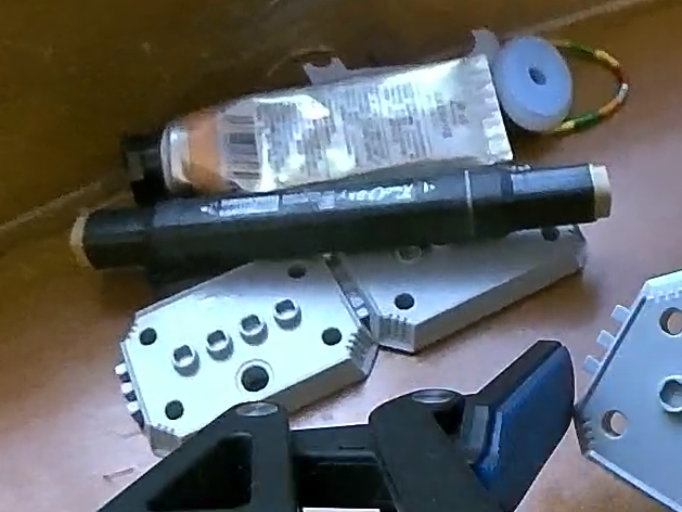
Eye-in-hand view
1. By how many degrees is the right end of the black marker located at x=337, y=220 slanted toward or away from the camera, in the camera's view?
toward by 11°
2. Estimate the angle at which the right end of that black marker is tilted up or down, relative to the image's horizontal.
up by 6°
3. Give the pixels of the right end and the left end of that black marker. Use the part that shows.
x=610, y=190 and x=72, y=248
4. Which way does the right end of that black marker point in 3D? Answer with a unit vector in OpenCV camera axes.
[0.98, -0.11, -0.17]
